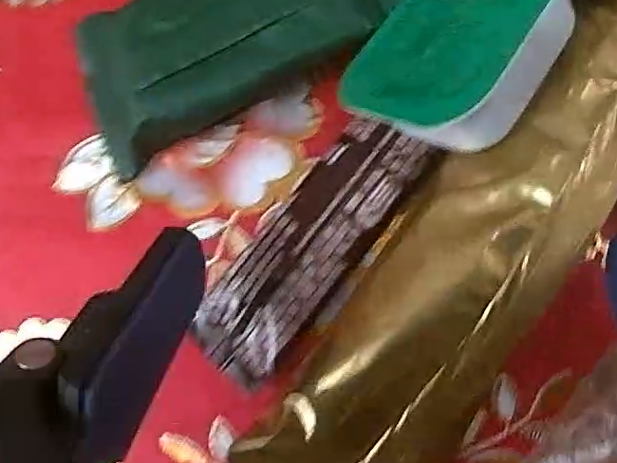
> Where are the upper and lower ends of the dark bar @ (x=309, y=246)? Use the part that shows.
(x=404, y=125) and (x=214, y=365)
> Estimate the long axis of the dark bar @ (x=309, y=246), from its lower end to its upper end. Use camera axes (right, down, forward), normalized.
[0.62, -0.78, -0.06]
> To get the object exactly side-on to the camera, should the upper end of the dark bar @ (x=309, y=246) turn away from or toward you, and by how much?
turn it 5 degrees away from me
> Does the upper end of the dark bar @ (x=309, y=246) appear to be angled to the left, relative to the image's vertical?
no
